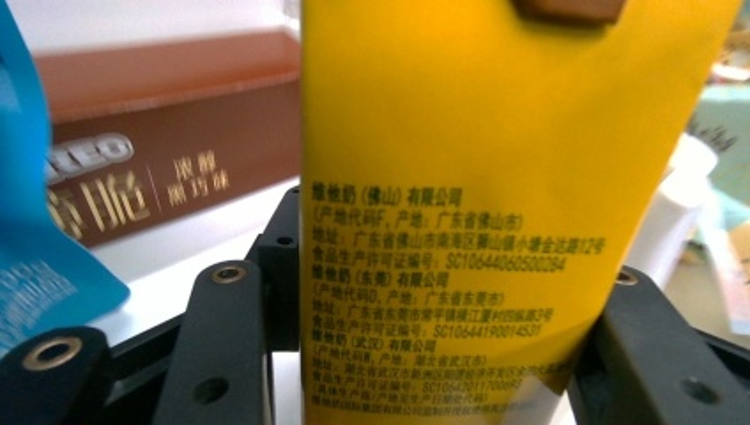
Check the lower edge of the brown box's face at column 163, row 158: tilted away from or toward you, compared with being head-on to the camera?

away

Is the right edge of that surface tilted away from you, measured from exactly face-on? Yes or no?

yes

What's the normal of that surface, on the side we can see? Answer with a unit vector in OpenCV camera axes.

[0.65, 0.58, -0.49]

